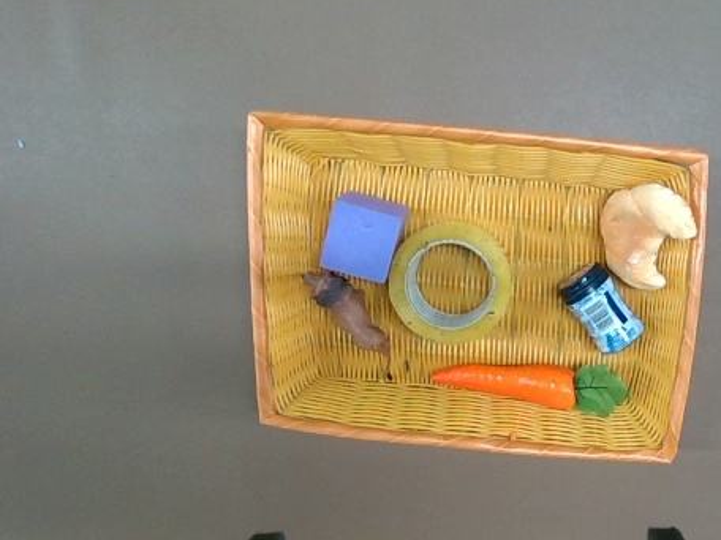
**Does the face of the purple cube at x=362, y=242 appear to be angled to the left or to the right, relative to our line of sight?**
Left.

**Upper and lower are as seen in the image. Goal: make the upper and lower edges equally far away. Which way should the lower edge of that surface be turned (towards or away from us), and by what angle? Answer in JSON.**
{"turn": "towards", "degrees": 8}

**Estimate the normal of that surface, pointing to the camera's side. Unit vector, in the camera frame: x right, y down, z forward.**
x=-0.19, y=0.19, z=-0.96

